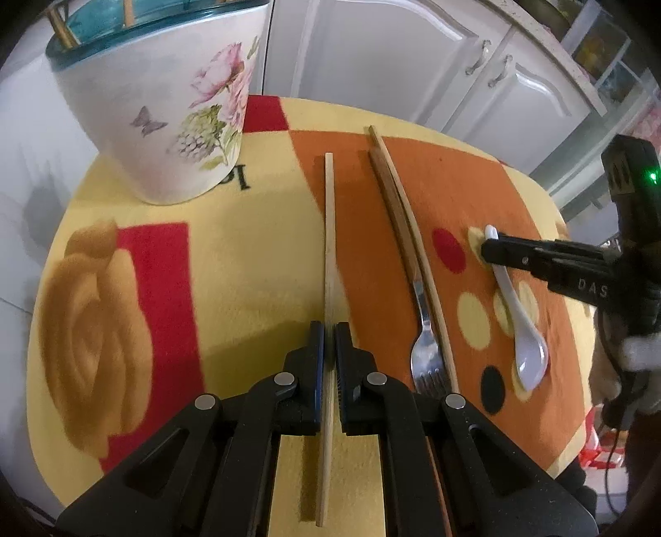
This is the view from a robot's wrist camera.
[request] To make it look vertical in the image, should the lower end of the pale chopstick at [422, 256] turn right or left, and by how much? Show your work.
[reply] Ends: lower [452, 392]; upper [372, 124]
Result: Turn it left by 17°.
